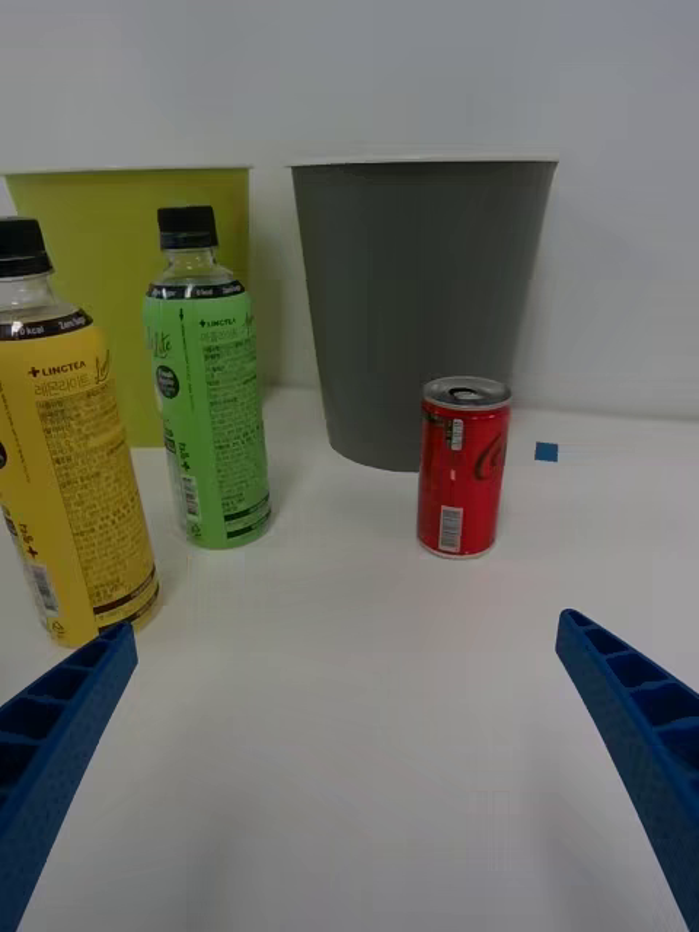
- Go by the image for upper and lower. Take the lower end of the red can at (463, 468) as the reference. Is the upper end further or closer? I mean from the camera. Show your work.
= Ends: upper (472, 378); lower (453, 557)
Axis, lower to upper (right, down, forward): x=0.01, y=-0.90, z=-0.44
Result: Closer.
